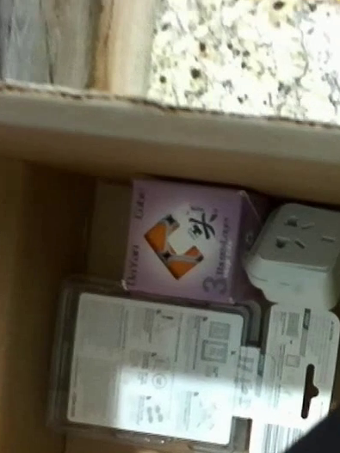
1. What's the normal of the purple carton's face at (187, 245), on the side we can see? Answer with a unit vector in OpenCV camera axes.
x=-0.43, y=-0.12, z=-0.89
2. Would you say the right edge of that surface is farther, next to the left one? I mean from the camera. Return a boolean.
false
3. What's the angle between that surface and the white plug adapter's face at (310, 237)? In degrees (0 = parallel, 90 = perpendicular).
37°
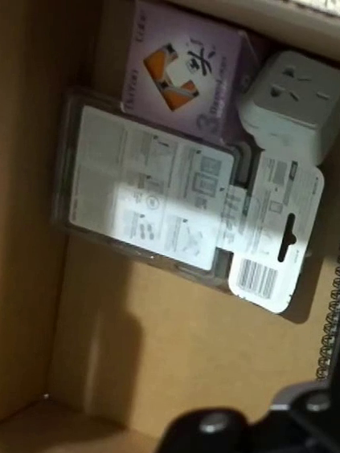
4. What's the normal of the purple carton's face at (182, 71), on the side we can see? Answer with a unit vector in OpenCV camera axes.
x=-0.46, y=0.11, z=-0.88
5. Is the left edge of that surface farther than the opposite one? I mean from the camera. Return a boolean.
true
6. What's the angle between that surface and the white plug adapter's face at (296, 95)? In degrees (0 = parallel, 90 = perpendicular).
37°
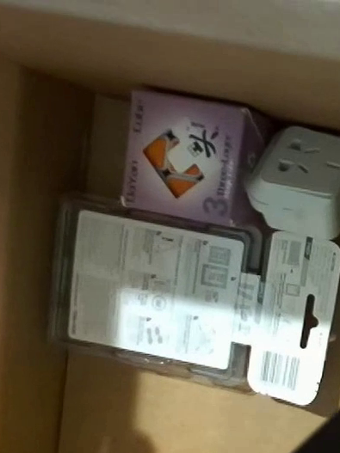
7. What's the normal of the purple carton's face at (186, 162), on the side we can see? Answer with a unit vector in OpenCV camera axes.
x=-0.45, y=-0.03, z=-0.89
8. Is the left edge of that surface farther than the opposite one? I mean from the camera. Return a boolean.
true
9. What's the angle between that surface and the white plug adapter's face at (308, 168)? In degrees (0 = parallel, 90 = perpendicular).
39°
